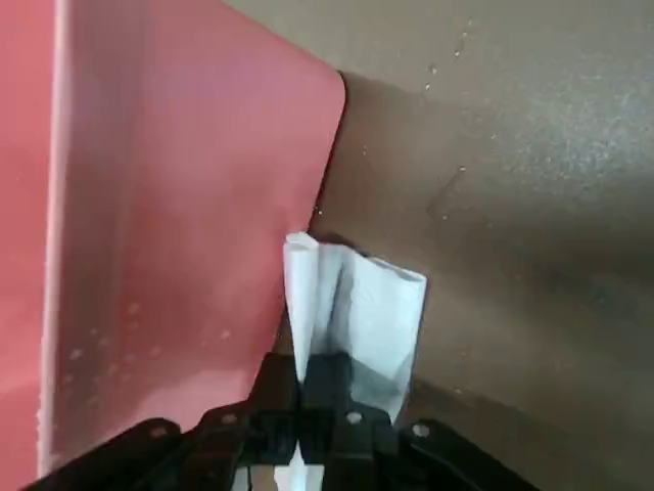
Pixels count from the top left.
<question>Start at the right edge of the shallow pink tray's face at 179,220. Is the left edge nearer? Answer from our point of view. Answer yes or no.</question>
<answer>yes</answer>
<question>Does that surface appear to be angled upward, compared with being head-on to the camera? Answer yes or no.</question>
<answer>no</answer>
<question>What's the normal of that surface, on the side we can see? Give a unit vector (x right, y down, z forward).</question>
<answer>x=0.79, y=0.41, z=-0.45</answer>
